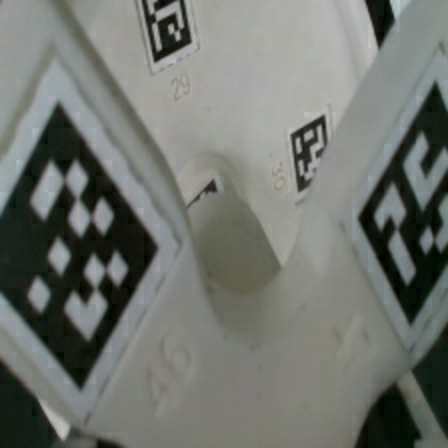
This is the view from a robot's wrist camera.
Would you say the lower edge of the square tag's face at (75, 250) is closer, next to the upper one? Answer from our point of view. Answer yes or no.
no
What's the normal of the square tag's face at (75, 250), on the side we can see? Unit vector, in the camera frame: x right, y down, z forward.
(0.19, 0.32, -0.93)
